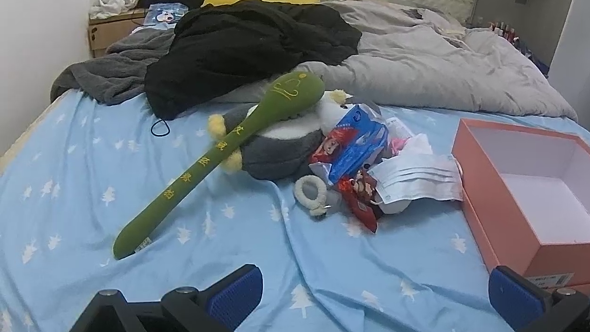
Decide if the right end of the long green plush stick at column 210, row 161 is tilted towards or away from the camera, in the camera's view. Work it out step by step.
Ends: right column 317, row 75; left column 113, row 256
Axis, left to right (right, down, forward): [0.67, -0.63, 0.39]
Result: Away from the camera

